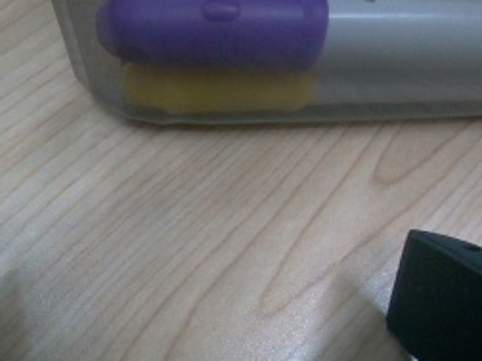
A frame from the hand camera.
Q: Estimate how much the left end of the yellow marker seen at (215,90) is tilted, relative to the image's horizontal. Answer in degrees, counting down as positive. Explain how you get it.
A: Ends: left (123,87); right (313,94)
Result: -2
